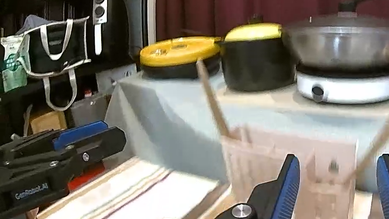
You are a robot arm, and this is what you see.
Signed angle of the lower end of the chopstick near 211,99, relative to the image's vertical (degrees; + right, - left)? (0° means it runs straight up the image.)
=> 20
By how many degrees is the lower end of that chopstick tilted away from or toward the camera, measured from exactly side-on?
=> Away by 10 degrees
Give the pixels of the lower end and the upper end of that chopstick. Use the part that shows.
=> 227,138 and 198,59
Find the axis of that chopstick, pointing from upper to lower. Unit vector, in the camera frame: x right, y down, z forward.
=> [0.37, 0.91, 0.18]
